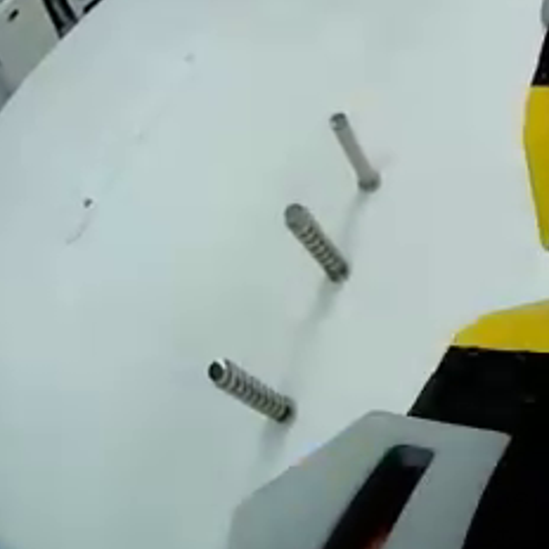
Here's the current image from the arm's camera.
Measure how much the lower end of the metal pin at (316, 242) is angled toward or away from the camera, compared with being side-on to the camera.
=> Away by 45°
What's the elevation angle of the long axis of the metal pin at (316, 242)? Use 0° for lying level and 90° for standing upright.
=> 89°
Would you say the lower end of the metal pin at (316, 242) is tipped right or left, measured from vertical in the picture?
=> Right
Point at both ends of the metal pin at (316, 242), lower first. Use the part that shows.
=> (346, 278) and (288, 206)
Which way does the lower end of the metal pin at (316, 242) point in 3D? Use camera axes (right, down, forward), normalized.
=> [0.52, 0.50, 0.69]
